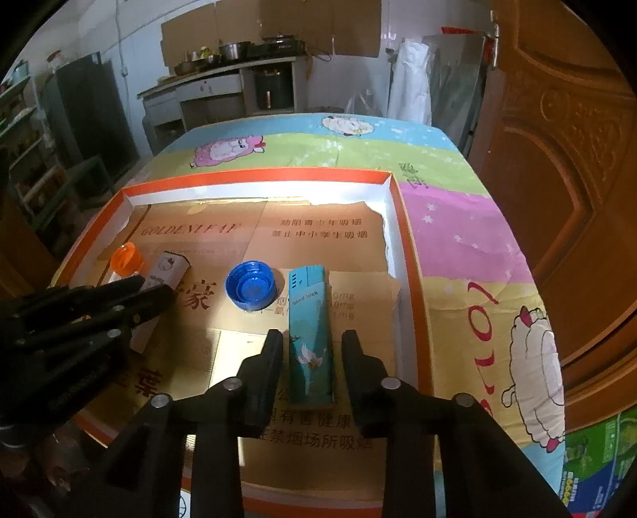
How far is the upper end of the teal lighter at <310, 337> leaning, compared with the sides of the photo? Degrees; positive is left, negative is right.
2
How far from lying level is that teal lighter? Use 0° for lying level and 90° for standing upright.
4°
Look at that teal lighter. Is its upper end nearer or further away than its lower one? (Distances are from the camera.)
further away
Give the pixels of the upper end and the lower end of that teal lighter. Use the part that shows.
<307, 265> and <312, 409>
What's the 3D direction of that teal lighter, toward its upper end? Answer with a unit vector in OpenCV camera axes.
x=-0.05, y=-0.80, z=0.60
